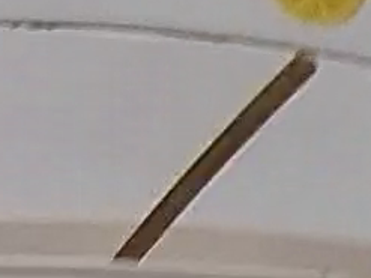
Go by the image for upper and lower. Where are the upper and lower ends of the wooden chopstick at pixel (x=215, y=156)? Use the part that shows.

(x=314, y=55) and (x=122, y=263)

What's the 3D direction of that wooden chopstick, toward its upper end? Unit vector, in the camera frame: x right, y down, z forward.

(0.59, -0.73, -0.34)

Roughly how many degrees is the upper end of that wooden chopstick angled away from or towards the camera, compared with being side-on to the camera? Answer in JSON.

{"direction": "towards", "degrees": 20}

